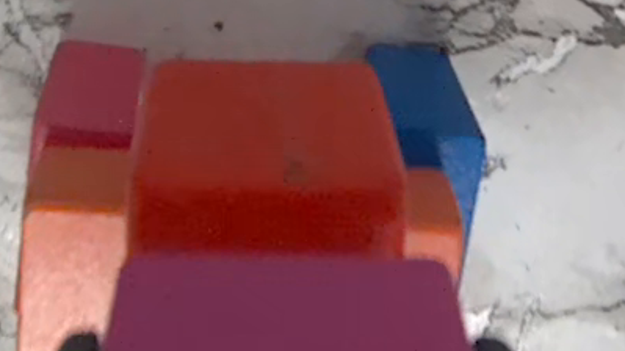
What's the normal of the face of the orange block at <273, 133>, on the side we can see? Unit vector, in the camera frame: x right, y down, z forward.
(0.03, -0.85, -0.53)
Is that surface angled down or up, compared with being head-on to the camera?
Up.
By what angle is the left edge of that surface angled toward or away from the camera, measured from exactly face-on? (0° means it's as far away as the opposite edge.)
Toward the camera by 1 degree.
